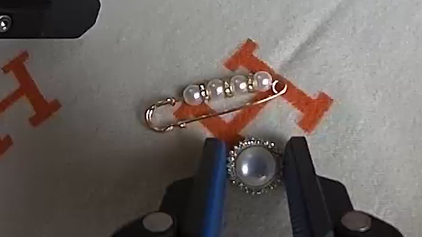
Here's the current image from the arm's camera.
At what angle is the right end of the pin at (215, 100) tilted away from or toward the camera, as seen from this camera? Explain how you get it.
Ends: right (285, 79); left (145, 120)
Axis, left to right (right, down, forward): (0.95, -0.28, -0.11)
Result: toward the camera by 5 deg
